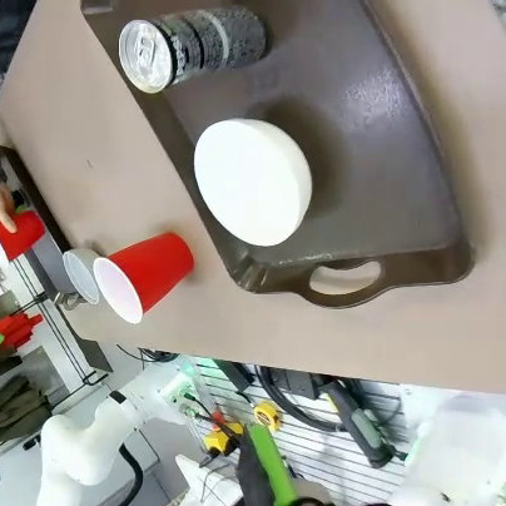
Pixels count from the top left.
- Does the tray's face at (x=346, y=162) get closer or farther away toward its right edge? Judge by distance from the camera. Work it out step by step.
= Normal (right, down, forward): (-0.62, 0.48, -0.62)
Result: Closer
